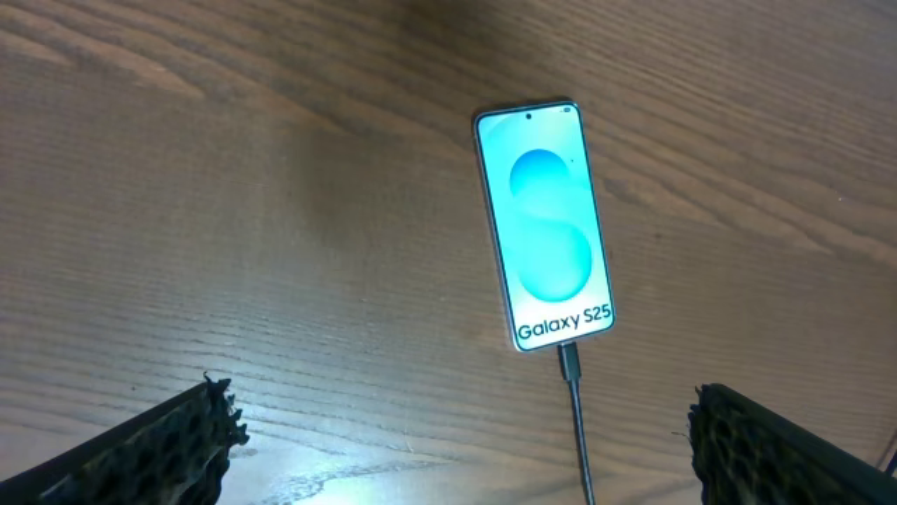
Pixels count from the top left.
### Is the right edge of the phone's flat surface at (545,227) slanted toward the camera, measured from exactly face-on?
Nope

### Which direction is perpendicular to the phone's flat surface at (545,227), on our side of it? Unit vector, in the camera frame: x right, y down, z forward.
[0.21, 0.02, -0.98]

